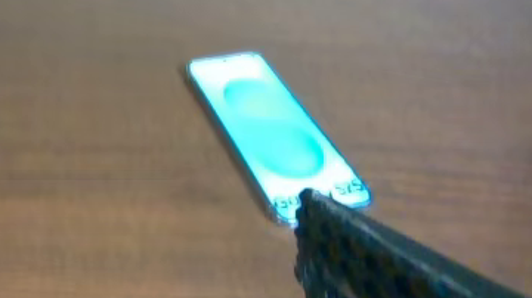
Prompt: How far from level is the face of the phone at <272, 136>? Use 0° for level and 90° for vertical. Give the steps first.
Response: Normal (right, down, forward): [0.29, -0.62, -0.73]
Up: [0.31, -0.63, -0.71]
Result: 2°

